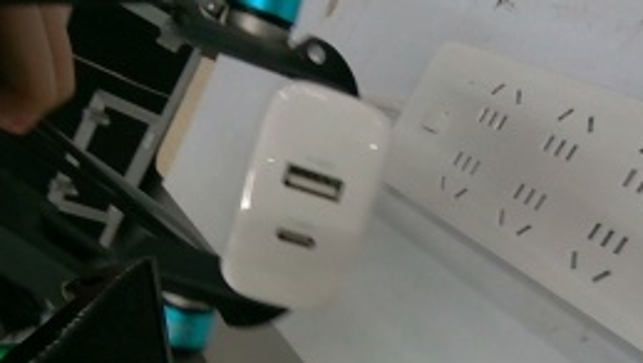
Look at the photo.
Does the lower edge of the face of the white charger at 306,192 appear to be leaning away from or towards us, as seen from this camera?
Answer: Away.
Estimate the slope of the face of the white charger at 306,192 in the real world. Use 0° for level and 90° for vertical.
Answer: 57 deg.
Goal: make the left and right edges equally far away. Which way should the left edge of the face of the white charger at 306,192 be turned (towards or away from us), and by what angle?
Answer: Turn it 2 deg away from us.
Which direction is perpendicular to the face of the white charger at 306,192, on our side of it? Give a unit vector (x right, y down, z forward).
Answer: x=0.06, y=0.13, z=-0.99
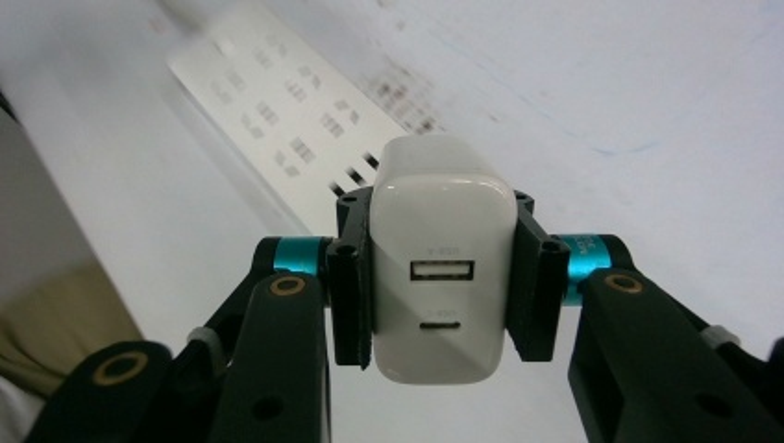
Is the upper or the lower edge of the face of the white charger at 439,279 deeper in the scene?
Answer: Lower.
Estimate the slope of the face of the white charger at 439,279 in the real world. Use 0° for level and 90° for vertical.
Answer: 37 deg.
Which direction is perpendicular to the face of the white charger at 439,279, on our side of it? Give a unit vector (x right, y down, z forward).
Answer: x=0.00, y=0.29, z=-0.96
